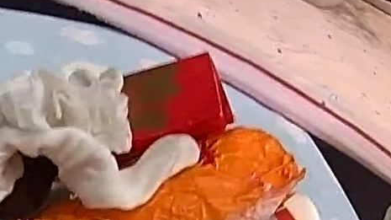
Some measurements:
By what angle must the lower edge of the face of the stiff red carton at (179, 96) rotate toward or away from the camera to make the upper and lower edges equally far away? turn it 45° away from the camera
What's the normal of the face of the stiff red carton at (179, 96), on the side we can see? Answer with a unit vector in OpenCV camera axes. (-0.21, -0.68, -0.70)
